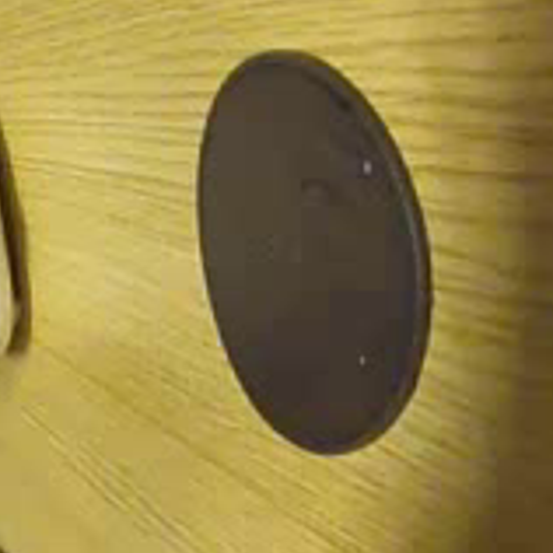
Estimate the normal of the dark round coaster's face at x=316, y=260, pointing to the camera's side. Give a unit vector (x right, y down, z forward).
[-0.86, 0.14, -0.49]
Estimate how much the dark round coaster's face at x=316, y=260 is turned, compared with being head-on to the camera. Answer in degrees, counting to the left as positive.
58
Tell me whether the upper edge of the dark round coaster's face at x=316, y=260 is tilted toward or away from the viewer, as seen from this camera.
Toward.
